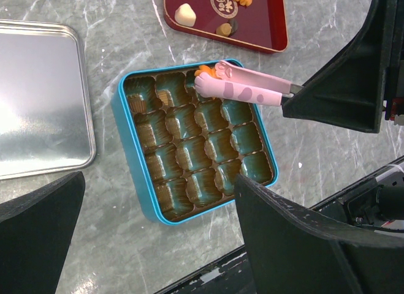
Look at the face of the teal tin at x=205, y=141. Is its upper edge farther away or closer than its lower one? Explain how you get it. Normal (right, down, forward): (0.29, -0.13, -0.95)
Result: Farther away.
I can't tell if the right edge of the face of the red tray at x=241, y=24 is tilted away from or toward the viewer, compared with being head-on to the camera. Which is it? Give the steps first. Normal (right, down, forward): (0.49, -0.19, -0.85)
Result: Away from the viewer.
